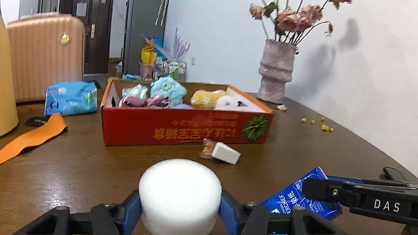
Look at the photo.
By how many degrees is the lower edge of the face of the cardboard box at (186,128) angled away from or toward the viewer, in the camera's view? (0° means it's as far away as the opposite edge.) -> Away from the viewer by 29°.
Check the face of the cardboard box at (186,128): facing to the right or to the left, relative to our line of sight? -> To the right.
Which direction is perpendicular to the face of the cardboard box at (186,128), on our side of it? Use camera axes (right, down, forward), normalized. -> x=0.33, y=0.42, z=-0.84
